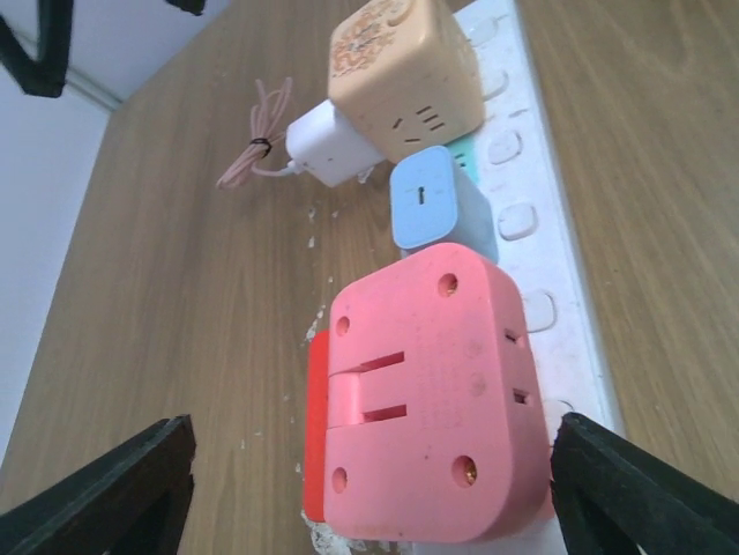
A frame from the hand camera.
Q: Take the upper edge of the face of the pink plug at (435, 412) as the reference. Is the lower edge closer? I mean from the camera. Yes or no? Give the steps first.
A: Normal (right, down, forward): (-0.69, -0.33, -0.65)
Result: yes
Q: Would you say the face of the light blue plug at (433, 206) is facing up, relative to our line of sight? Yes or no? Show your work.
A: Normal (right, down, forward): (-0.54, -0.37, -0.76)
Result: yes
